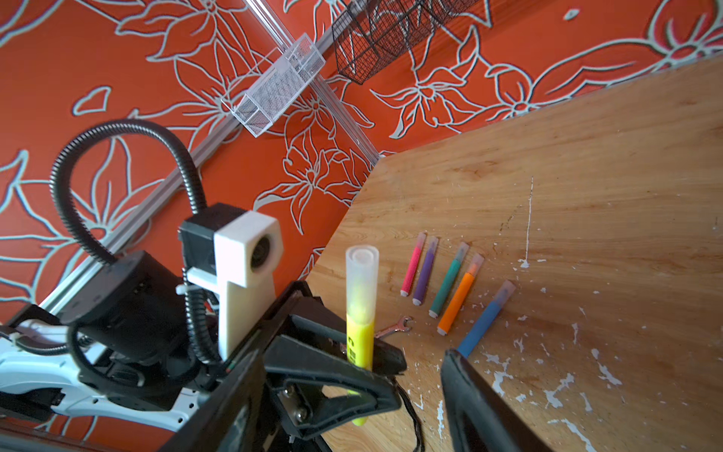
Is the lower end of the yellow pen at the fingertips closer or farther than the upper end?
farther
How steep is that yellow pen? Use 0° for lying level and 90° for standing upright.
50 deg
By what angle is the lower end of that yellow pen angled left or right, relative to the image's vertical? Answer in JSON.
{"direction": "left", "degrees": 1}
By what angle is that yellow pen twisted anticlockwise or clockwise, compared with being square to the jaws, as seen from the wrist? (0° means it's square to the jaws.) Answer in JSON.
{"direction": "none", "degrees": 0}
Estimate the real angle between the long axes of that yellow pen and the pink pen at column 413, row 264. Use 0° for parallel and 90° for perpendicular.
65 deg
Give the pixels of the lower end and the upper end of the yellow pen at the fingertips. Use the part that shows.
column 359, row 369 and column 362, row 245
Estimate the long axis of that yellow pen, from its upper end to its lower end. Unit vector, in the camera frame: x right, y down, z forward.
x=-0.01, y=0.87, z=0.48
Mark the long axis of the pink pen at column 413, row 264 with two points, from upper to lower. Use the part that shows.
column 423, row 232 and column 403, row 296
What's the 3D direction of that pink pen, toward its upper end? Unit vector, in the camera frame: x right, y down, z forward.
x=0.39, y=-0.76, z=0.52
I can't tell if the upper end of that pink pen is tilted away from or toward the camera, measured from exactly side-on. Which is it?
away
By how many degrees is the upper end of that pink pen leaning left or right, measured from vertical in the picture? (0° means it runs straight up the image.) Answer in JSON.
{"direction": "right", "degrees": 17}
